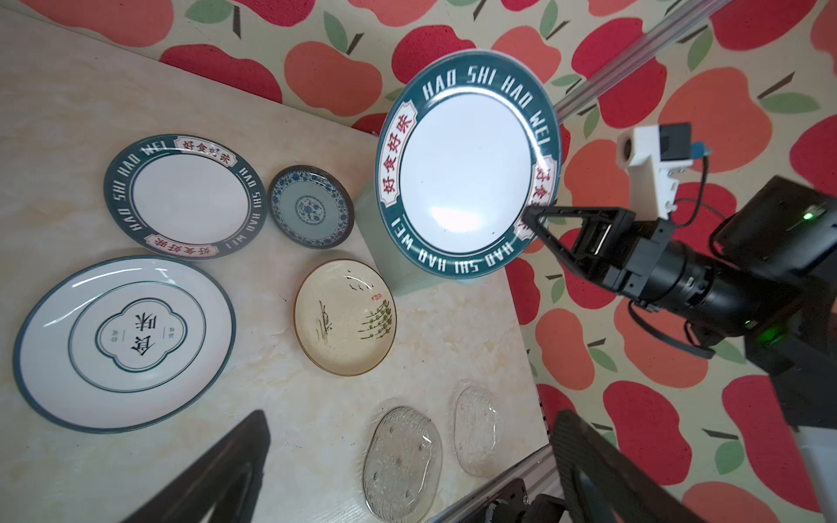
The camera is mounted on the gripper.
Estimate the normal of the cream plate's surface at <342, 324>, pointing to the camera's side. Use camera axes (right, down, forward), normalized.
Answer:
x=0.60, y=-0.33, z=-0.73
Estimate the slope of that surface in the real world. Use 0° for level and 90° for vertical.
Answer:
0°
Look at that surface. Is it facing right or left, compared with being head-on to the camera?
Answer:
Right
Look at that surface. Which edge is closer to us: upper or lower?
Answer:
Lower
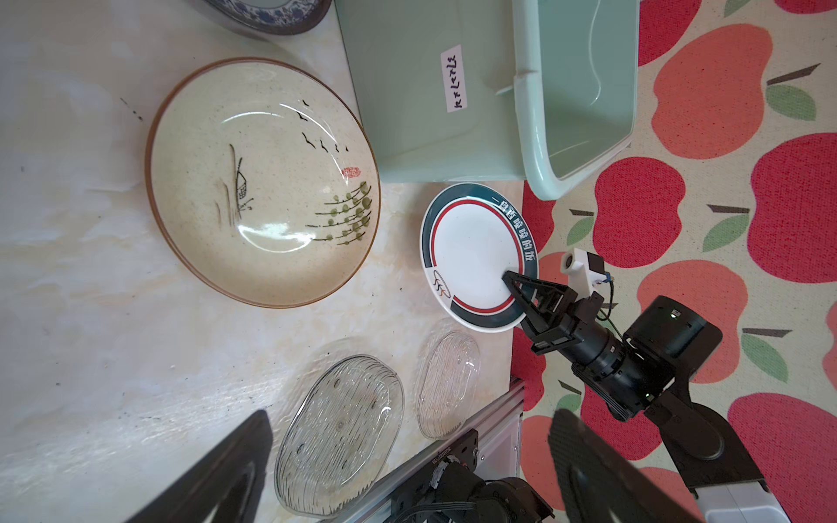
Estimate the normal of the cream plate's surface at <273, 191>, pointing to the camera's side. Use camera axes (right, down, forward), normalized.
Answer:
x=0.72, y=0.08, z=-0.69
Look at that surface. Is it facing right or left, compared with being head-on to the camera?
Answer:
Right
